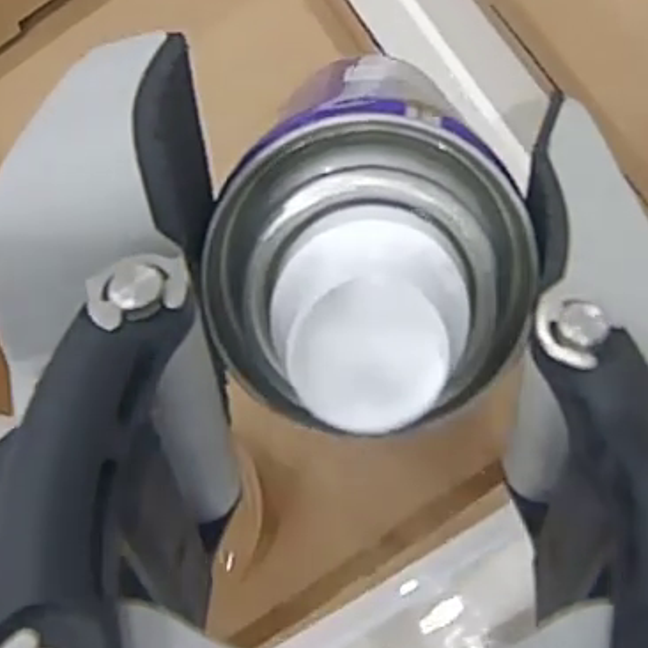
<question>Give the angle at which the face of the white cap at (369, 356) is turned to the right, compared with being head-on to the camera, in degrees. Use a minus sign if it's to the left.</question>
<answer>-7</answer>
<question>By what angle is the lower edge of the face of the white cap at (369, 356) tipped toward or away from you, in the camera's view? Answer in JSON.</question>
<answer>{"direction": "away", "degrees": 7}</answer>
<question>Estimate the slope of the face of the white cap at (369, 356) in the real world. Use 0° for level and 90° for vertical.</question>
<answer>14°</answer>
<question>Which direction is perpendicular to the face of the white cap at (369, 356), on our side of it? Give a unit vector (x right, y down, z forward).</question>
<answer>(-0.17, 0.08, -0.98)</answer>
